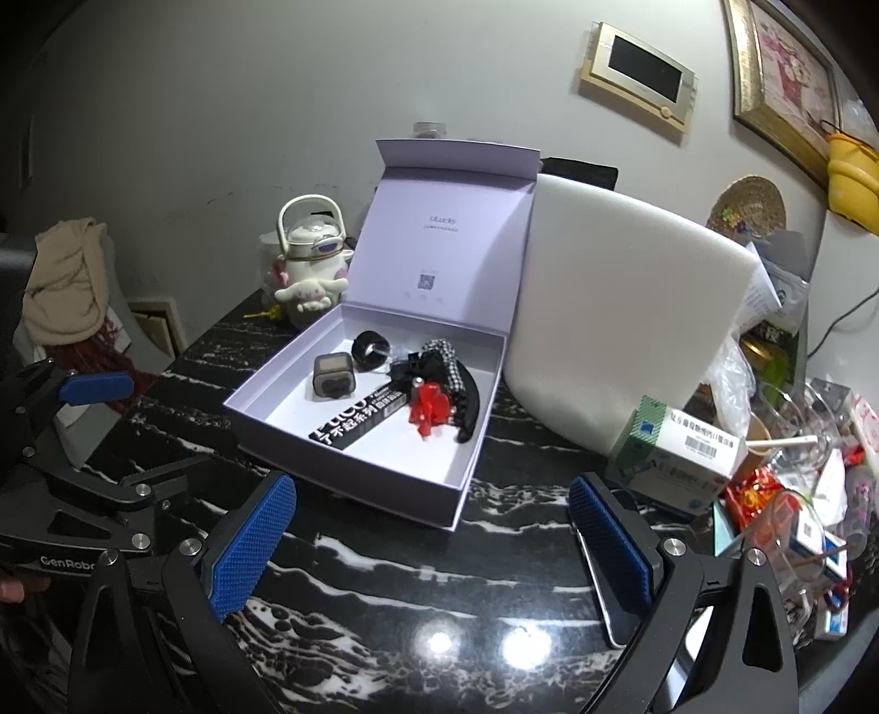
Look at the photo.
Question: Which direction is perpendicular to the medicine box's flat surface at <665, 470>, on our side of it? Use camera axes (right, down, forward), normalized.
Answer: x=-0.52, y=0.44, z=-0.73

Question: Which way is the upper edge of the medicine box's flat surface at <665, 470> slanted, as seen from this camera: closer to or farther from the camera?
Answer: Closer to the camera.

